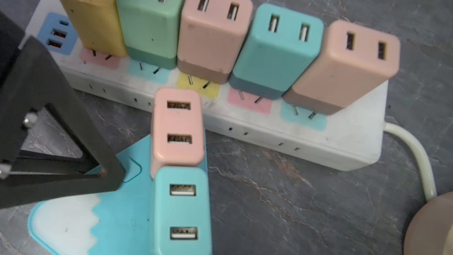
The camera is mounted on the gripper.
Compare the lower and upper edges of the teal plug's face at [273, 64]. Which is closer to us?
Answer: the upper edge
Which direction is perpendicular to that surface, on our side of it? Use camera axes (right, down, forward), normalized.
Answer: [-0.19, 0.85, -0.49]
